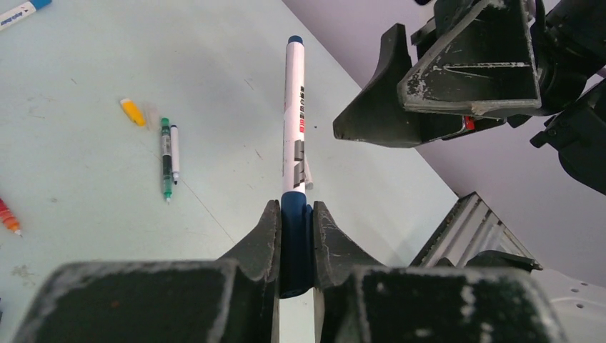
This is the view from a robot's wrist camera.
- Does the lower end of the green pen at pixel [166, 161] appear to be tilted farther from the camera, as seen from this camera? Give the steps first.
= Ends: lower [168, 203]; upper [165, 118]
Axis, upper to lower (right, down, forward): x=0.22, y=0.87, z=-0.43
Result: Nope
